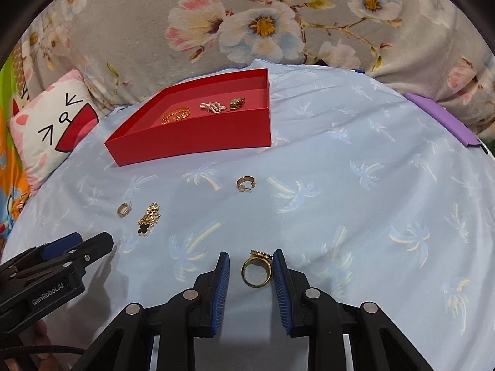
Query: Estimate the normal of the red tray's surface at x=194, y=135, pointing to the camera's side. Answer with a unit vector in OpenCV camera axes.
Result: x=-0.08, y=0.72, z=-0.69
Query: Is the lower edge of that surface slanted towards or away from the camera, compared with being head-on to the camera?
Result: Away
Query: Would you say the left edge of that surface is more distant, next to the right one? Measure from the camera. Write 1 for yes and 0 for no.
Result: 1
